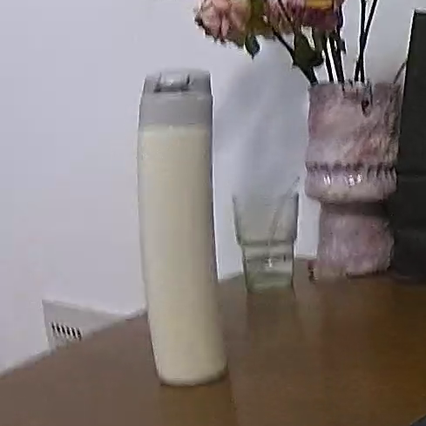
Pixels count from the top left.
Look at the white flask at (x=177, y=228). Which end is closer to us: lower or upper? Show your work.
Ends: lower (x=197, y=384); upper (x=176, y=71)
Axis, upper to lower (right, down, forward): [0.06, 0.99, 0.14]
Result: The upper end.

